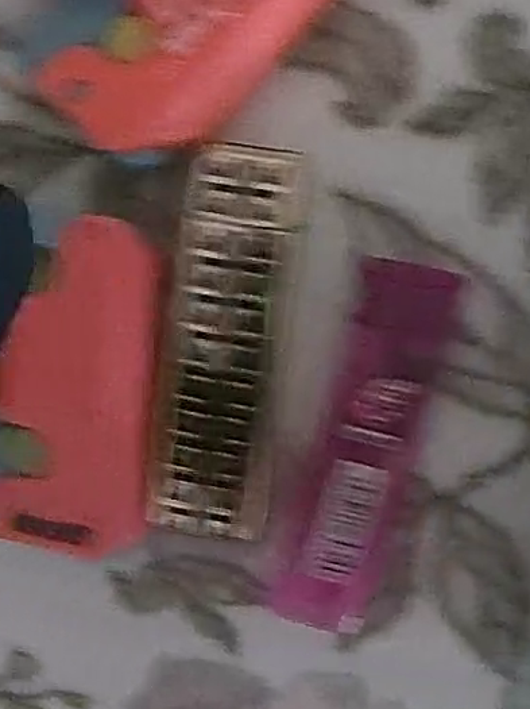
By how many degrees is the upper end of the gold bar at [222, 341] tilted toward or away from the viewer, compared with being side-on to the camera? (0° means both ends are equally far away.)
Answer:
6 deg toward the viewer
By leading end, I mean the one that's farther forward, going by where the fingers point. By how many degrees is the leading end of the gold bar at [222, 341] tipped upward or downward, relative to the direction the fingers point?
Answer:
53 deg upward
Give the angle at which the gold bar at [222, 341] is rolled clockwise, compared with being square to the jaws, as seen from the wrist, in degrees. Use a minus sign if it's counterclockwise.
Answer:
8
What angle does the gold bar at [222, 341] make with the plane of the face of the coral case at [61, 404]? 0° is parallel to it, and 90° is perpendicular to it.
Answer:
1 deg
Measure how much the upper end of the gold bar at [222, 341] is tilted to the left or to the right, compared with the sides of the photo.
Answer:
7 deg to the right
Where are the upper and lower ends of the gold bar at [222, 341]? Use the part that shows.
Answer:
[247, 143] and [200, 538]
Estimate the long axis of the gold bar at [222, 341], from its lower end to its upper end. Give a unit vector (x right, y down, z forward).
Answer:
[0.12, -0.99, -0.10]
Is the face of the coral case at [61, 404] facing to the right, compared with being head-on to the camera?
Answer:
no
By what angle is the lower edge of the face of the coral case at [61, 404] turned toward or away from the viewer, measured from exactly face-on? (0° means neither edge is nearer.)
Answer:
6 deg away from the viewer
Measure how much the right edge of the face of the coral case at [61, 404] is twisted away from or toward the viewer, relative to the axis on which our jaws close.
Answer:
6 deg toward the viewer
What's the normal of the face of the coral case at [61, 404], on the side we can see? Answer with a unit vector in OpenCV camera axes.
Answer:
[-0.18, 0.06, -0.98]
